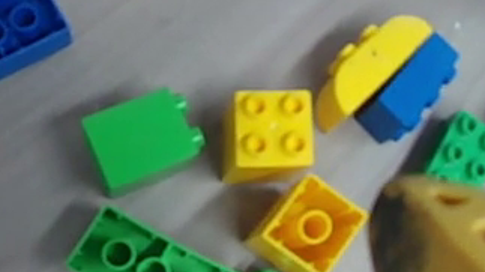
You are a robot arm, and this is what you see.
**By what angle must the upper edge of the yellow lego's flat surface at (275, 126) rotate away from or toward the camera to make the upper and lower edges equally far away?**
Turn it 16 degrees toward the camera

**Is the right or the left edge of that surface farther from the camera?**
Right

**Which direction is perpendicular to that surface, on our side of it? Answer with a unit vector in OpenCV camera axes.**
x=0.17, y=-0.25, z=-0.95

